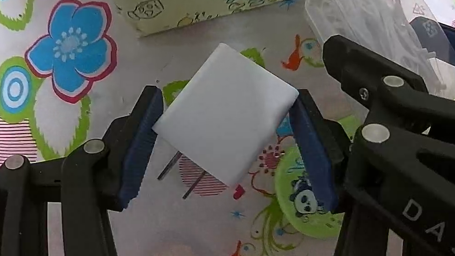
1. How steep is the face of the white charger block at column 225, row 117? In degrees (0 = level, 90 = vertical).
3°
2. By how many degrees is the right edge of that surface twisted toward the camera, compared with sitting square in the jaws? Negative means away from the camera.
1
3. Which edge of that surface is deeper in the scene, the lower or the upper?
upper
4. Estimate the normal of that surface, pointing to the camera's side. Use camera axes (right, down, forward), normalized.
x=0.00, y=-0.13, z=-0.99
